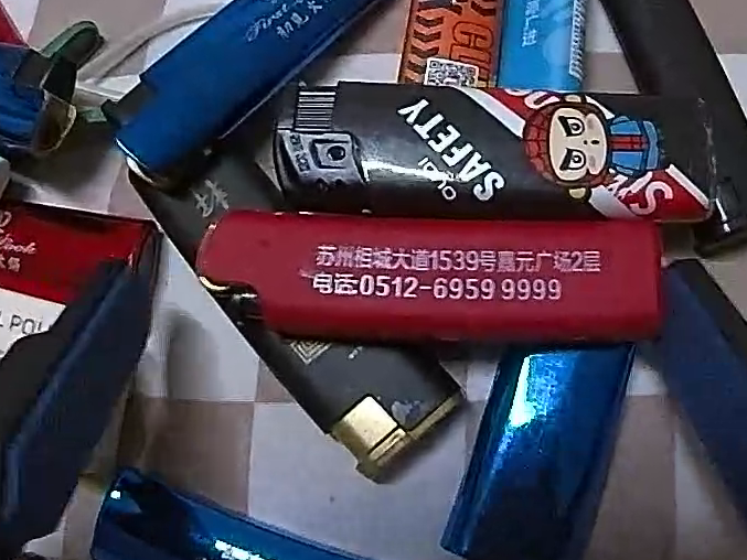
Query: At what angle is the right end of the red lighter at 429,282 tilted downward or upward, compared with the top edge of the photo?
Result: Down by 1 deg.
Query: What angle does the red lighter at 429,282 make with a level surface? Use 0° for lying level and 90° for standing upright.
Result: 2 deg.
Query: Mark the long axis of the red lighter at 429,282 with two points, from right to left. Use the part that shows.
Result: 663,277 and 195,271
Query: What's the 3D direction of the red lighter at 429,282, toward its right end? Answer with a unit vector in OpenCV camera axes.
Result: [1.00, 0.03, -0.08]
